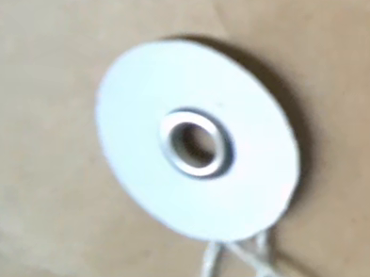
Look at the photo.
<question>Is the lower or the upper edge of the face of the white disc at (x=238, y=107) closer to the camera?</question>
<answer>upper</answer>
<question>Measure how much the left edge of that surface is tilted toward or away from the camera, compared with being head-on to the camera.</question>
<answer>34 degrees away</answer>
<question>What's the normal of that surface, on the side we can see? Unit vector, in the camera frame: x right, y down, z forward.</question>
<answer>(-0.55, 0.43, -0.71)</answer>
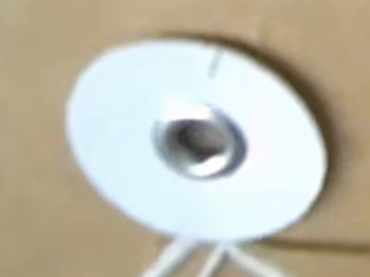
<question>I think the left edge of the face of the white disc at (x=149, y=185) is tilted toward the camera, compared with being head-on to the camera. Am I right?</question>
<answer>no</answer>
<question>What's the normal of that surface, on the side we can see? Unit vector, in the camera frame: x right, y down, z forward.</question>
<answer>(-0.33, 0.67, -0.67)</answer>
